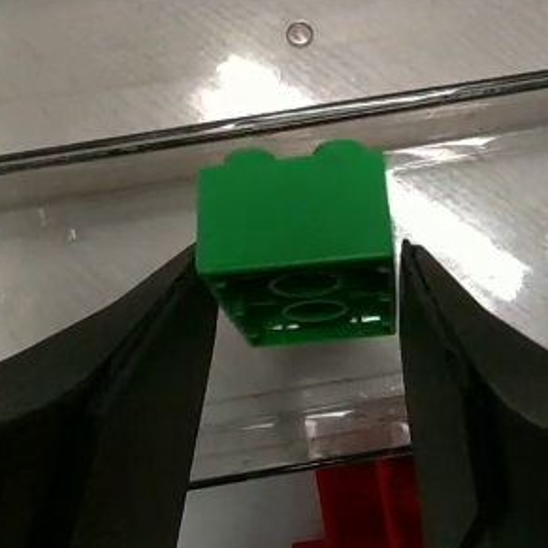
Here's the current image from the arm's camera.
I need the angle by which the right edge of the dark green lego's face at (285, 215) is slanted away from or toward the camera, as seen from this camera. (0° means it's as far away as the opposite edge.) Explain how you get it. Normal (right, down, forward): [-0.07, -0.21, -0.97]
Result: Toward by 3°.
